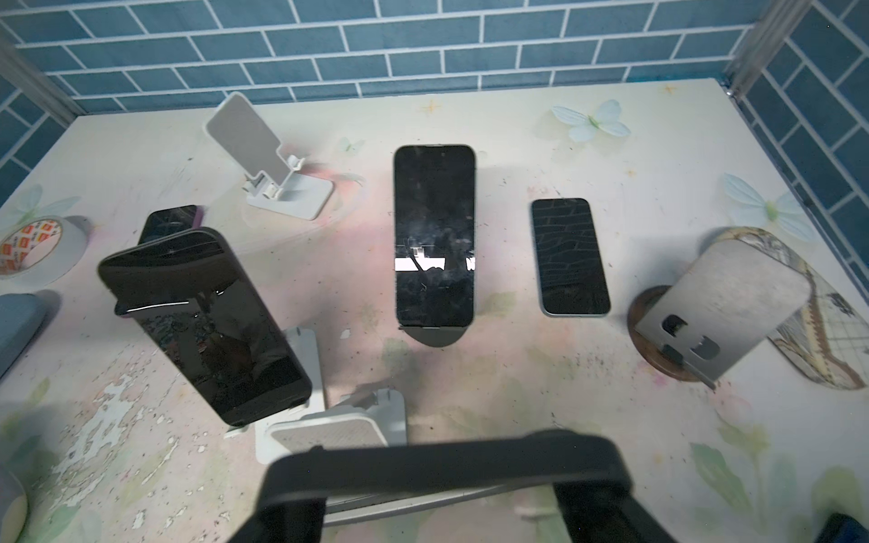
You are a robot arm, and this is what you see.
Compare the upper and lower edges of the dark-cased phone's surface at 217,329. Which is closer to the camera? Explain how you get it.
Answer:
Normal (right, down, forward): (0.25, 0.41, -0.87)
Result: the upper edge
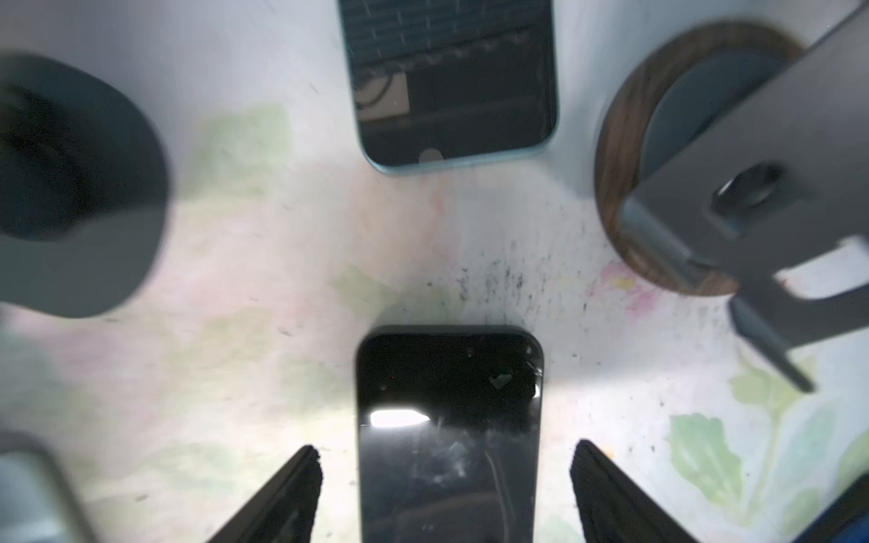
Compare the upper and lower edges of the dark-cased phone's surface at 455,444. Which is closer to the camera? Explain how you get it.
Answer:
Normal (right, down, forward): (0.02, 0.15, -0.99)
Result: the upper edge
